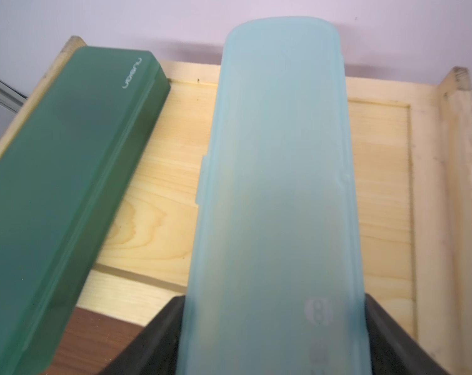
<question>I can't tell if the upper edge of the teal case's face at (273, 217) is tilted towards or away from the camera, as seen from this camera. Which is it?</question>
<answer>Away.</answer>
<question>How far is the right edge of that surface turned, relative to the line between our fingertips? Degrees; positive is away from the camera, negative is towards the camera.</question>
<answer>-3</answer>
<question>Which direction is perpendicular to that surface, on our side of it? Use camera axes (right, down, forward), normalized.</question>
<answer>[-0.16, -0.33, -0.93]</answer>
